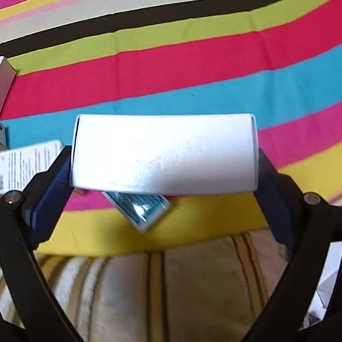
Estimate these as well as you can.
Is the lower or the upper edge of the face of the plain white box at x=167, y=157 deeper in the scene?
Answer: upper
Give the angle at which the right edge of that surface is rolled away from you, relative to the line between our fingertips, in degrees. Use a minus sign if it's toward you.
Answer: -5
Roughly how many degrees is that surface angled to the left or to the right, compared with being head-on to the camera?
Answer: left by 4 deg
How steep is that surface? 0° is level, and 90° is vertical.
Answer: 10 deg
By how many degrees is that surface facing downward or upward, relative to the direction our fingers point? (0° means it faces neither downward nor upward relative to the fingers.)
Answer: up by 41 deg
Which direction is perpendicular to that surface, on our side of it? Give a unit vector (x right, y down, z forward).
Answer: [-0.06, -0.09, -0.99]
